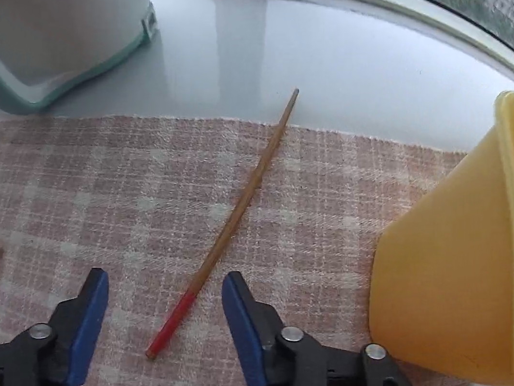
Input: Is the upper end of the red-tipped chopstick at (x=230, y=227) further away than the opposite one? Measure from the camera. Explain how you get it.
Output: Ends: upper (x=298, y=89); lower (x=149, y=358)
Axis, lower to upper (right, down, forward): [0.43, -0.82, 0.39]
Result: Yep.
